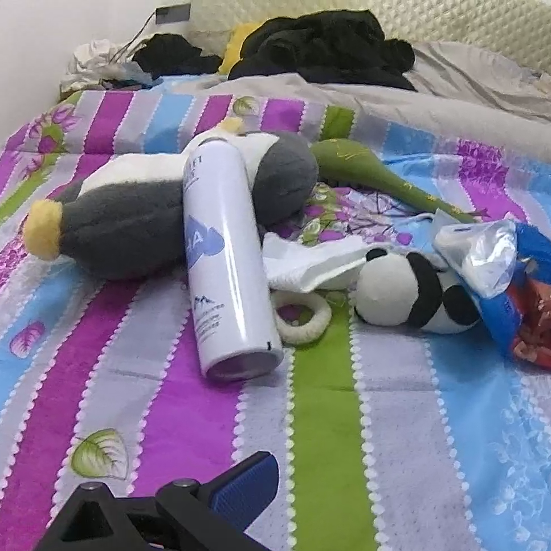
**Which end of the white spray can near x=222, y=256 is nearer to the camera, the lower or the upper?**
the lower end

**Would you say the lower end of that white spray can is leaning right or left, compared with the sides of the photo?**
right

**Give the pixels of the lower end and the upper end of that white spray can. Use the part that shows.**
x=245, y=380 and x=210, y=131

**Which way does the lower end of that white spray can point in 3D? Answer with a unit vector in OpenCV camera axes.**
[0.20, 0.83, -0.51]

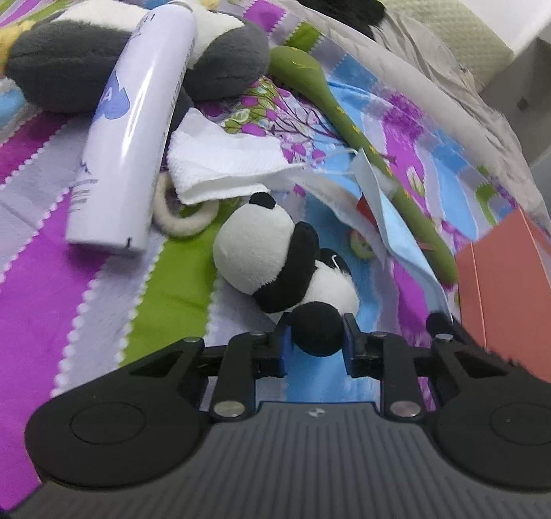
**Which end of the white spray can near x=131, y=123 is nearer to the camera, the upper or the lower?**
the lower end

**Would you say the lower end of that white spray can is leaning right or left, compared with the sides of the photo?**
left

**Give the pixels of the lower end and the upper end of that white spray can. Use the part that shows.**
x=105, y=251 and x=183, y=3

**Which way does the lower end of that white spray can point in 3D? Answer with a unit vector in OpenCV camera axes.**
[-0.03, 0.99, -0.12]

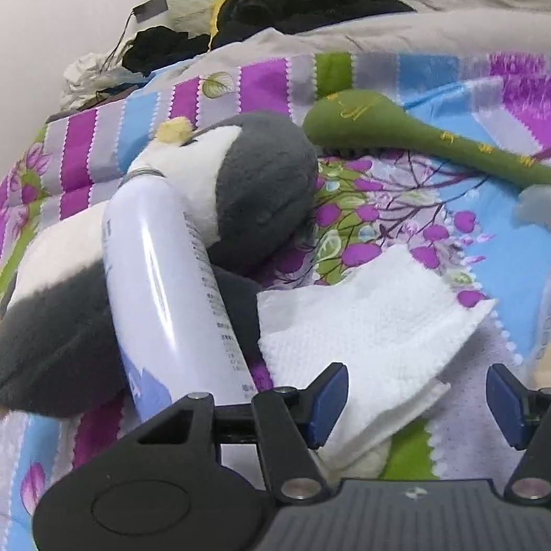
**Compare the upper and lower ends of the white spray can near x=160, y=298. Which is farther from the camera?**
the upper end

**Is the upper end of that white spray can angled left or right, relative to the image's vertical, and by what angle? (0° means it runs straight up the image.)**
left by 13°

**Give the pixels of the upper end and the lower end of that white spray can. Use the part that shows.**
x=139, y=170 and x=200, y=422

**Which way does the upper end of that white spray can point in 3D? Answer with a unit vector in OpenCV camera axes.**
[-0.34, -0.84, 0.43]

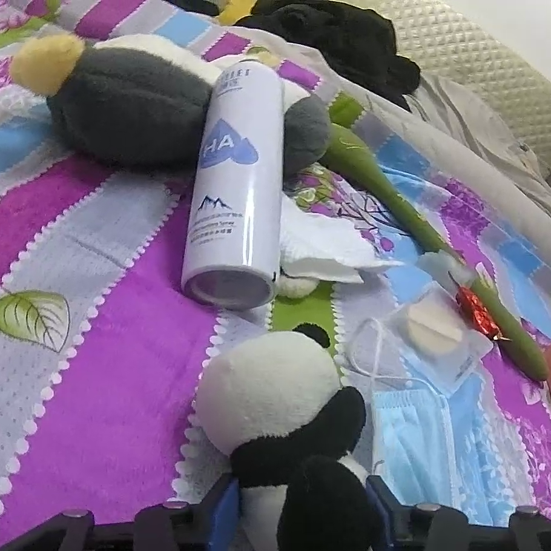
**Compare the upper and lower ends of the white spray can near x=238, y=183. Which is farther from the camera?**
the upper end

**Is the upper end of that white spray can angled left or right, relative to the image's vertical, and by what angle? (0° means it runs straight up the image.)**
right by 7°

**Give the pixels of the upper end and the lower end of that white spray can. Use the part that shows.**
x=257, y=59 and x=224, y=309

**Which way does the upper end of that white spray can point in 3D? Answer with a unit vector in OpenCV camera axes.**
[0.04, -0.88, 0.47]

